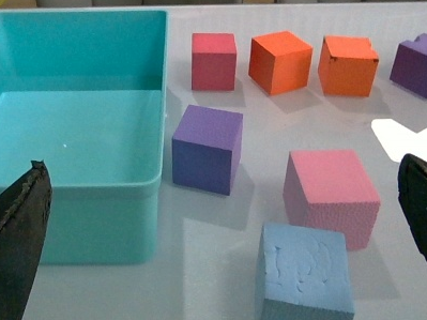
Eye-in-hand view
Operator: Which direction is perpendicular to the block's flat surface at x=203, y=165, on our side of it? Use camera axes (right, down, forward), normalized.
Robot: (-0.20, 0.69, -0.70)
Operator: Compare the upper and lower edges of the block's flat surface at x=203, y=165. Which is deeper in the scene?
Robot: the lower edge
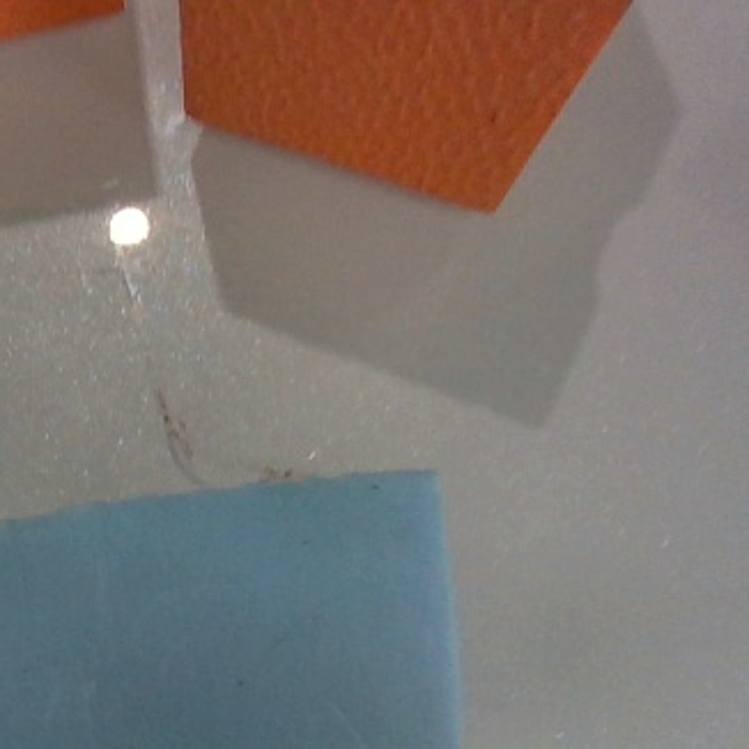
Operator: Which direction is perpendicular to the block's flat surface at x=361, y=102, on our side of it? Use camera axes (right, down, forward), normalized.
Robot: (-0.36, 0.78, -0.51)
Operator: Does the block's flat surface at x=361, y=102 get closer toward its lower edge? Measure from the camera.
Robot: no
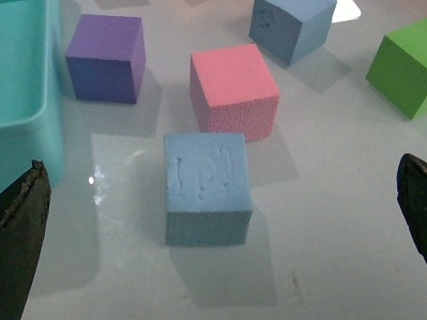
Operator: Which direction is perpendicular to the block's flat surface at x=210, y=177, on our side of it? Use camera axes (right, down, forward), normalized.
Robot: (0.07, -0.50, -0.86)
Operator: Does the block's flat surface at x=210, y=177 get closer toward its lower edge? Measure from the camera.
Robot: yes
